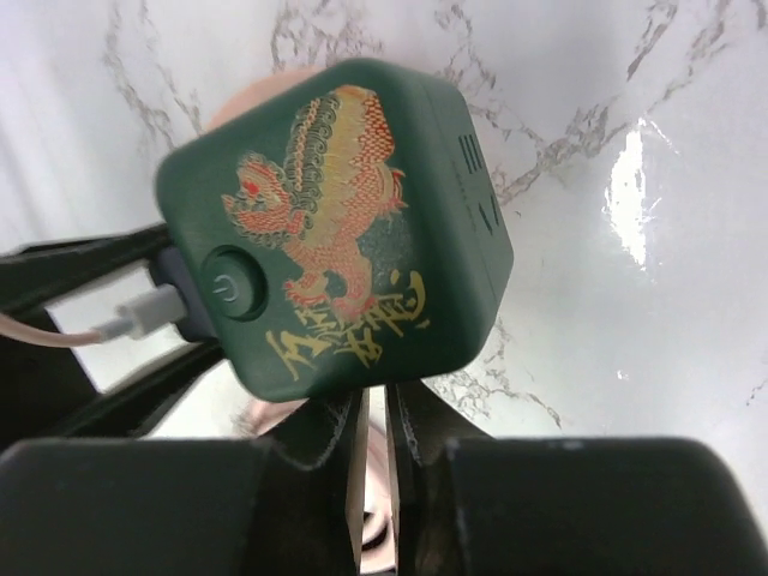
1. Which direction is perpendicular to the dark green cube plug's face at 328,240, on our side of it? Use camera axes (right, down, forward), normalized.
(-0.35, 0.27, -0.90)
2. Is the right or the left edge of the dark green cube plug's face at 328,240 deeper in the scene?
left
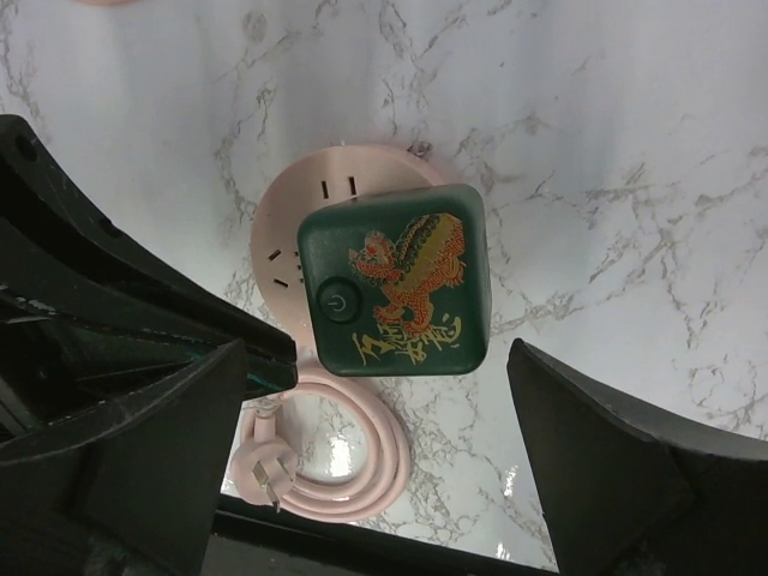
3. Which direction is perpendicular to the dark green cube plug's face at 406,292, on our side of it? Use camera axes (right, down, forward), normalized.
(-0.23, 0.28, -0.93)
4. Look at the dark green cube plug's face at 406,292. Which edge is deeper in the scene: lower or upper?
lower
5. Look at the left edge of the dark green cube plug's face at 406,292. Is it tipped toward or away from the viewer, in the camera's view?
away
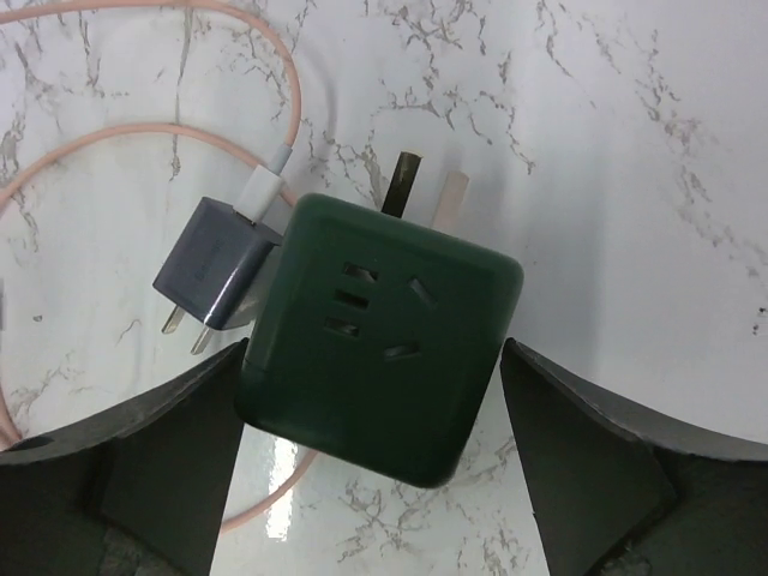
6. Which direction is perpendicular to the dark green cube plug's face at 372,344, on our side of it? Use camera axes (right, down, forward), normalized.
(-0.07, 0.05, -1.00)
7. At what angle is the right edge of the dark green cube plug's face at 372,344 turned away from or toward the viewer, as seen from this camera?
6° toward
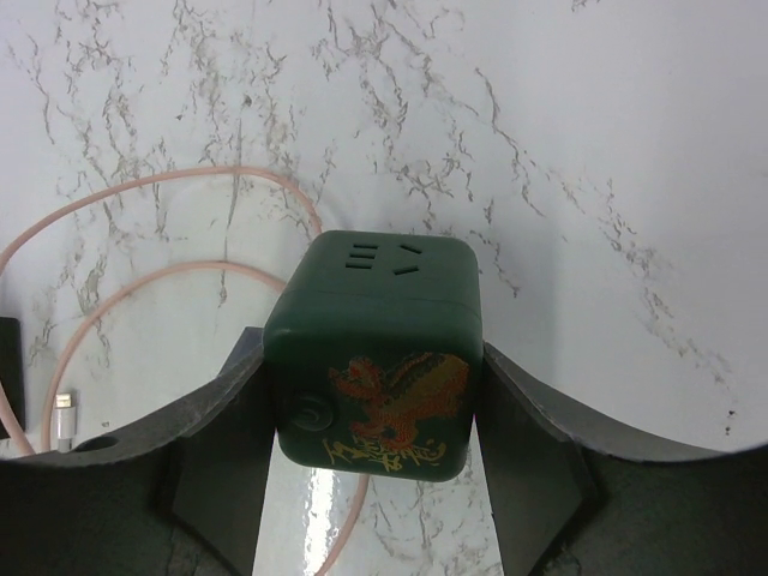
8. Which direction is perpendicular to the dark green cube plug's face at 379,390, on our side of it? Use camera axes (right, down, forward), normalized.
(-0.14, 0.43, -0.89)
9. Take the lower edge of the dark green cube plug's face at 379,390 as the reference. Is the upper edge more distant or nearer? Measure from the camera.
nearer
